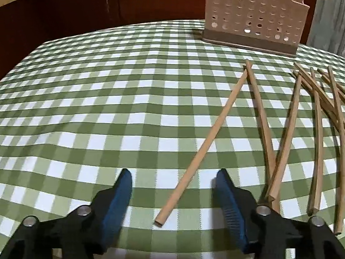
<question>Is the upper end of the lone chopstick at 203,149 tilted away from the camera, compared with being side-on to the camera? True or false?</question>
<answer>true</answer>
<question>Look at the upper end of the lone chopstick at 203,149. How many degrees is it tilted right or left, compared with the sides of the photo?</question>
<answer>30 deg right</answer>
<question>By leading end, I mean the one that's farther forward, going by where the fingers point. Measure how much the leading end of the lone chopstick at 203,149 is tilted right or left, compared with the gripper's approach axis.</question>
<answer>33 deg right</answer>
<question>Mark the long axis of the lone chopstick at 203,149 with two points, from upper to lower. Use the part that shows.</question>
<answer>245,70 and 156,225</answer>
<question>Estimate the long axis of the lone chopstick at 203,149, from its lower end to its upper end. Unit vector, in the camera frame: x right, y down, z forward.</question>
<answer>(0.50, -0.63, 0.60)</answer>
